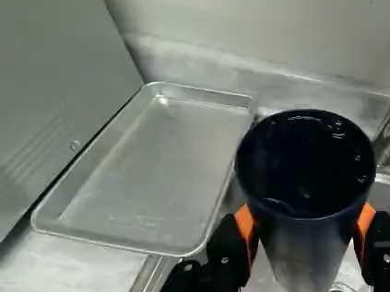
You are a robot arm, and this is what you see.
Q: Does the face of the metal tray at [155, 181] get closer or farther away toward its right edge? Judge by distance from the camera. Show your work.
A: Normal (right, down, forward): [-0.25, -0.65, -0.71]
Result: Closer.
